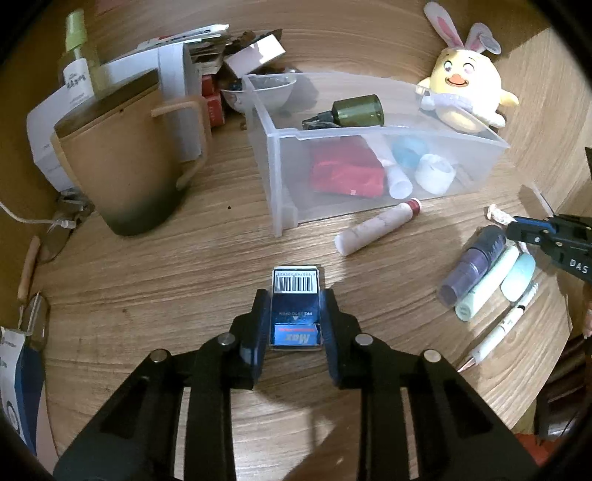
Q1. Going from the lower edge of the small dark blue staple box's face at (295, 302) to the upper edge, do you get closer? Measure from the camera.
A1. nope

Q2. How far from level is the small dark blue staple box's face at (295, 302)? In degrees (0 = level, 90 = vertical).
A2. 2 deg

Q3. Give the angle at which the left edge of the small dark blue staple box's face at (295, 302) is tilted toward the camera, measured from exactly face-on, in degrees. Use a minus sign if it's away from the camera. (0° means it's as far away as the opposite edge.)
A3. -1

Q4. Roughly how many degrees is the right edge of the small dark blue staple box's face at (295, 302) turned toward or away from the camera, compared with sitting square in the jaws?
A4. 2 deg toward

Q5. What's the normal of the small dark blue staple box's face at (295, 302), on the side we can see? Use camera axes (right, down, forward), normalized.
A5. [-0.02, -0.62, -0.78]

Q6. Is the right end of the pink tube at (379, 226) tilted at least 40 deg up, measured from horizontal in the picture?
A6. nope

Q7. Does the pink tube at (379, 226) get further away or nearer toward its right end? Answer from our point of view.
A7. further away

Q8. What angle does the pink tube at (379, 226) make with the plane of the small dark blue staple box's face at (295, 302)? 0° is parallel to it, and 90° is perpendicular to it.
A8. 1 deg

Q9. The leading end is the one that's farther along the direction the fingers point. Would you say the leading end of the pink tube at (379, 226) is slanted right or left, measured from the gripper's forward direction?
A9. right

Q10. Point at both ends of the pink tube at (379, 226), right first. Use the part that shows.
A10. (420, 202) and (337, 249)

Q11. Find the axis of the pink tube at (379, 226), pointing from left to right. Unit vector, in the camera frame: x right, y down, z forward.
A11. [0.86, -0.41, 0.29]

